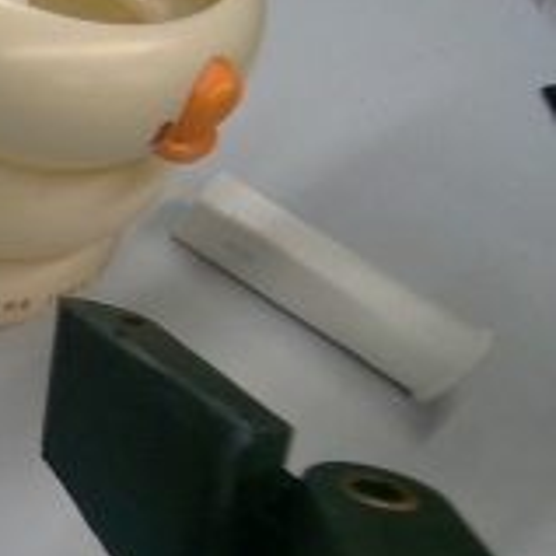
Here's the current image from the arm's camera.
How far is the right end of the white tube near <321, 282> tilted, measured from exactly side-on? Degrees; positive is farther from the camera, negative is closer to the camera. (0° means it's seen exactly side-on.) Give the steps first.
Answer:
Ends: right <464, 375>; left <198, 201>
Axis, left to right (right, down, forward): [0.78, 0.62, 0.05]
Result: 5
